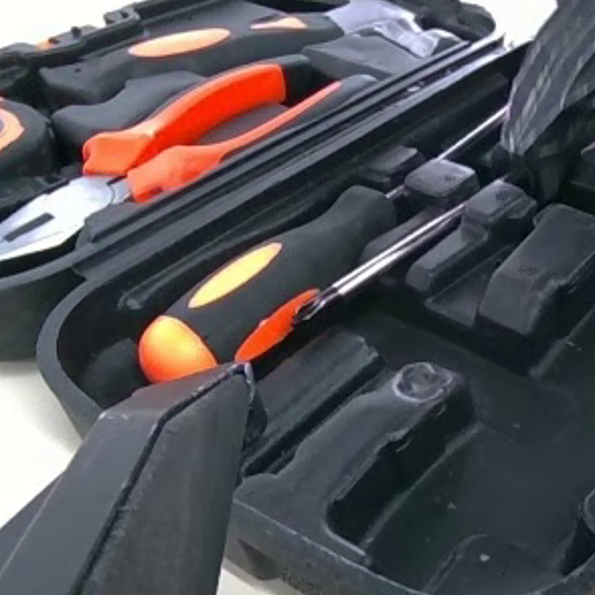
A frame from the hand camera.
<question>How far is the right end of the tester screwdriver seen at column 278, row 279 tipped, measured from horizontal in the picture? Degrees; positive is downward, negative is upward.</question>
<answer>-37</answer>
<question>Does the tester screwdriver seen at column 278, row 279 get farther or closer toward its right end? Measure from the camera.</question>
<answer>farther</answer>
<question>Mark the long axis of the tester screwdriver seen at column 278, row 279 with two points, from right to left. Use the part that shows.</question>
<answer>column 405, row 186 and column 146, row 377</answer>
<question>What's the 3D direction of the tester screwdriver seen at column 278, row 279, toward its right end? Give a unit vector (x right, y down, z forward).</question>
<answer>x=0.66, y=-0.52, z=0.54</answer>
